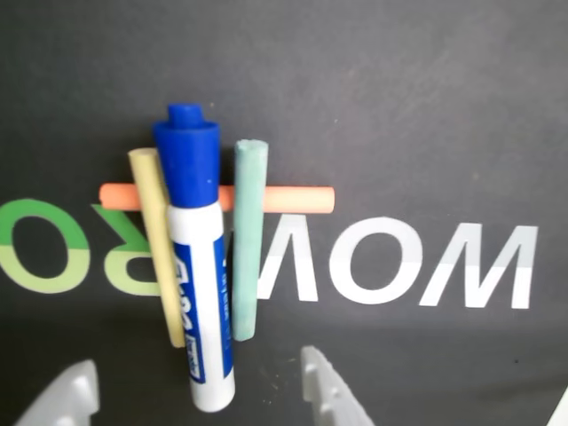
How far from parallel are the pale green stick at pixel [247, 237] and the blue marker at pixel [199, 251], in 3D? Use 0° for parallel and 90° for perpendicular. 4 degrees
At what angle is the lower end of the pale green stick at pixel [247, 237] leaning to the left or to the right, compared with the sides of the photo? 3 degrees to the left
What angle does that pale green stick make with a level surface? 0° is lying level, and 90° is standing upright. 8 degrees
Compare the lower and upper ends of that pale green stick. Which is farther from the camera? The lower end
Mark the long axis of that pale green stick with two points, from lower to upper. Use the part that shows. [242, 340] and [251, 140]
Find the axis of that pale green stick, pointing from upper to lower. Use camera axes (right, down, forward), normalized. x=-0.09, y=0.89, z=0.45
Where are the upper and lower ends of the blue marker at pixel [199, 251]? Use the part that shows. [182, 104] and [216, 411]
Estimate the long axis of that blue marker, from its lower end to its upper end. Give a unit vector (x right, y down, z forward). x=0.02, y=-0.91, z=-0.42
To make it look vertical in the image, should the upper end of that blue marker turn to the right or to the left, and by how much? Turn it 6 degrees to the right
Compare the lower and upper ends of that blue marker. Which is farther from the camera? The lower end
